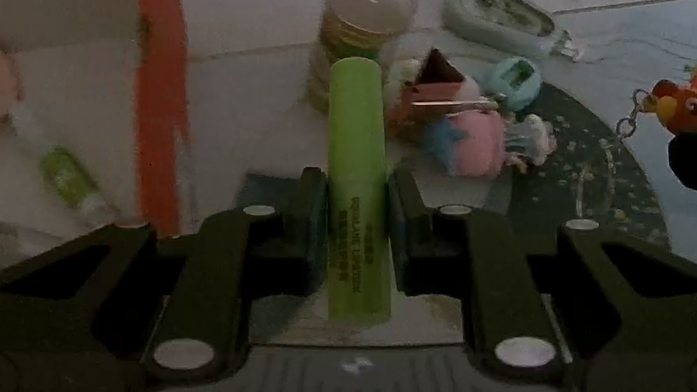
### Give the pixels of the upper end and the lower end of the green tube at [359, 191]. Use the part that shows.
[355, 56] and [363, 325]

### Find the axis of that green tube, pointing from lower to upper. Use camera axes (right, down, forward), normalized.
[-0.02, -0.90, 0.44]

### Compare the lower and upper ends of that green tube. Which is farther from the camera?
Upper

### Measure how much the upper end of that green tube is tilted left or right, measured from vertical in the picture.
Left by 2°

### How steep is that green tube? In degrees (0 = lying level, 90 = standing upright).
1°

